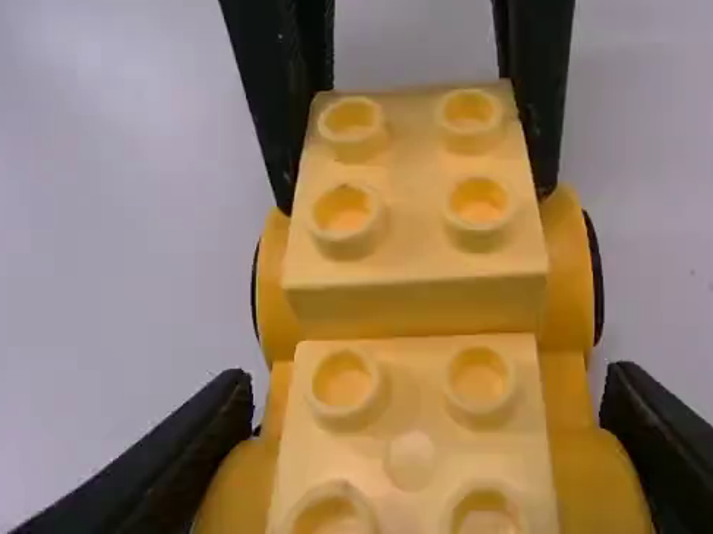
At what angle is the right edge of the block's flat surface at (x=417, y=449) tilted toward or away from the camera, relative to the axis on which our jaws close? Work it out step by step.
Normal (right, down, forward): x=-0.20, y=-0.58, z=-0.79
Line between the fingertips: x=0.99, y=0.00, z=-0.14
Result: toward by 5 degrees
